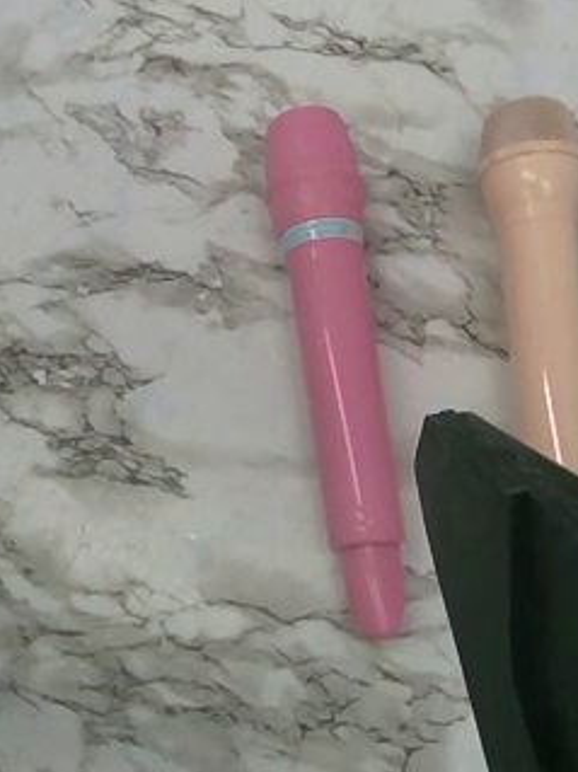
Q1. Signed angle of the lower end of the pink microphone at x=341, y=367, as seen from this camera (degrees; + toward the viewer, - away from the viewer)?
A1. 16

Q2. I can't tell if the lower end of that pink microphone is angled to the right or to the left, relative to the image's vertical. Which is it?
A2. Right

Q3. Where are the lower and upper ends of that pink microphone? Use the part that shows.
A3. x=380, y=637 and x=303, y=106

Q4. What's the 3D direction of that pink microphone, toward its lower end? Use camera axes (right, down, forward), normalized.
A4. [0.12, 0.96, -0.24]

